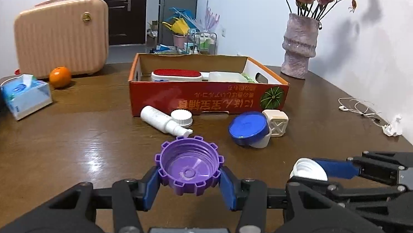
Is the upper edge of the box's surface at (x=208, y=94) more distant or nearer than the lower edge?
Nearer
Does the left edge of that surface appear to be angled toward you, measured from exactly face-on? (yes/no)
Yes
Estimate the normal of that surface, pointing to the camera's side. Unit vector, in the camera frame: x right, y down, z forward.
x=0.23, y=0.54, z=-0.81
